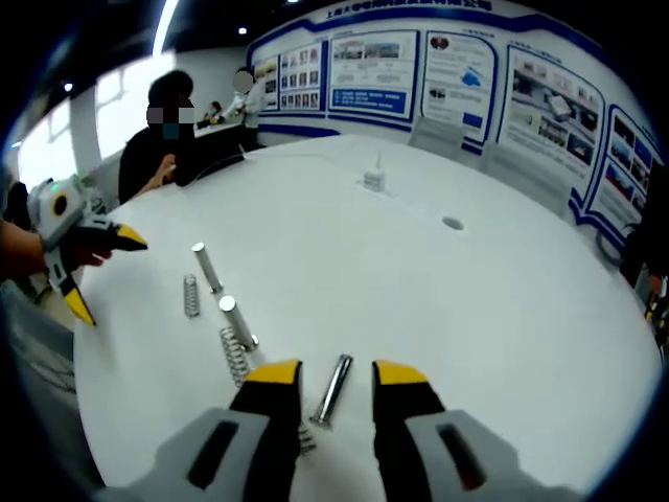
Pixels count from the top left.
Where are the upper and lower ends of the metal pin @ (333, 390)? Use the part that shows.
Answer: (347, 354) and (319, 426)
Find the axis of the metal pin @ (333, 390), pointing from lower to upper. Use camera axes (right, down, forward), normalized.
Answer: [0.32, -0.48, 0.81]
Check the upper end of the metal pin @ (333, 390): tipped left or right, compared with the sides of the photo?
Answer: Right
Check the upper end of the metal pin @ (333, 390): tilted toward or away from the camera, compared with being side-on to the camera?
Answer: Away
